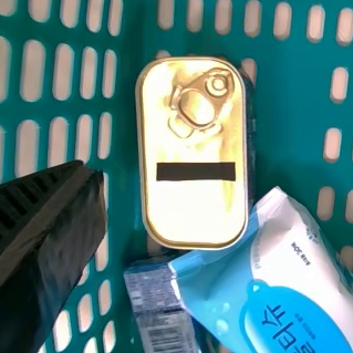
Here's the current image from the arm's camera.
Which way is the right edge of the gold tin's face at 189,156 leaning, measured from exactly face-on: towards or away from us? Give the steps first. Normal (right, down, forward): x=-0.27, y=0.22, z=-0.94
Result: Towards us
